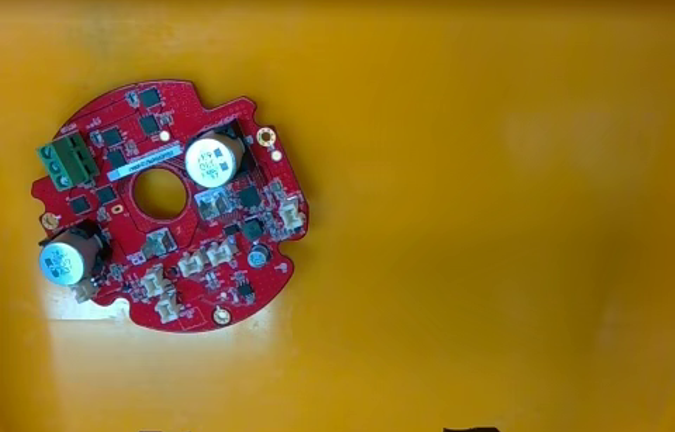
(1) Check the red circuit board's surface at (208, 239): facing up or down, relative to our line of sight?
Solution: down
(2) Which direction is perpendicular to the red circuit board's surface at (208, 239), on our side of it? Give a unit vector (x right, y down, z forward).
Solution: x=-0.03, y=0.35, z=-0.94
